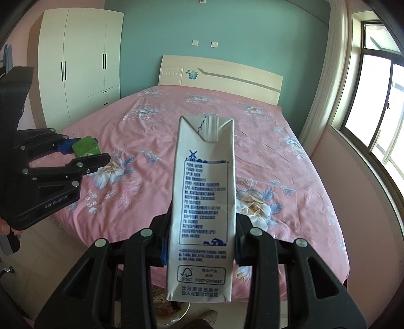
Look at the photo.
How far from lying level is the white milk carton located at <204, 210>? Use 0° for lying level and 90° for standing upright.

30 degrees

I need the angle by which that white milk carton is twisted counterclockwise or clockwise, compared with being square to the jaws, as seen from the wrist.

3 degrees CW

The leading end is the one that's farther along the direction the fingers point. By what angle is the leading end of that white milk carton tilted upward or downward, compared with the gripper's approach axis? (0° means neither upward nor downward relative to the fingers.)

54 degrees up

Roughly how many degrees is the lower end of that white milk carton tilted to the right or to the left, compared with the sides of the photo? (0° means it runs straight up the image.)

2 degrees left

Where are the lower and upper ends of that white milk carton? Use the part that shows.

<200, 303> and <207, 115>

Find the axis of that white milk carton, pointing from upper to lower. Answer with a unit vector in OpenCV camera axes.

[-0.04, 0.93, -0.38]

